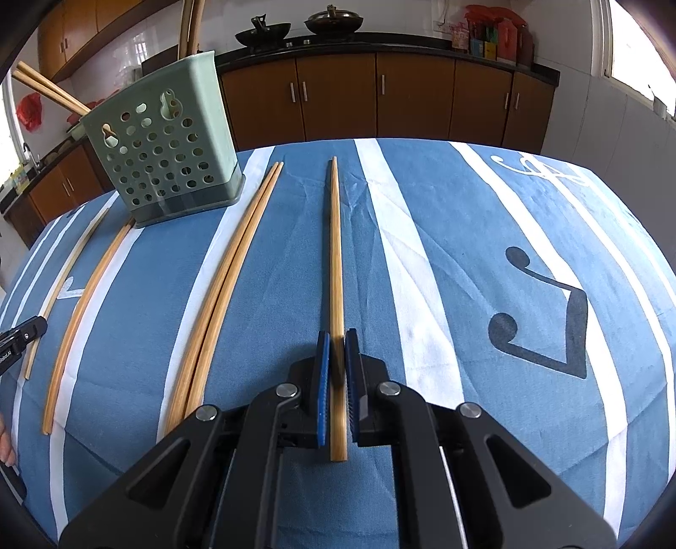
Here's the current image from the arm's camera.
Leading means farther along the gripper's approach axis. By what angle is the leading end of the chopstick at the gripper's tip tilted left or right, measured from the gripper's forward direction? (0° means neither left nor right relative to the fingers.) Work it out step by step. Ends: upper [334, 156]; lower [339, 461]
Axis, lower to upper (right, down, forward): [-0.02, -0.76, 0.66]
Fingers: [0.00, -0.26, 0.97]
Result: Left by 1 deg.
